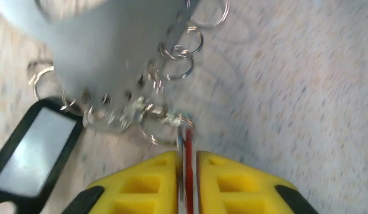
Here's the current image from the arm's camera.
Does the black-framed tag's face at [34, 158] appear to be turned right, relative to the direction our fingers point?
Yes
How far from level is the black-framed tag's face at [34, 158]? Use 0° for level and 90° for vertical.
5 degrees
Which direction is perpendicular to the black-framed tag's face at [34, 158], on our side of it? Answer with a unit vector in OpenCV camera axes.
x=0.48, y=-0.01, z=-0.88
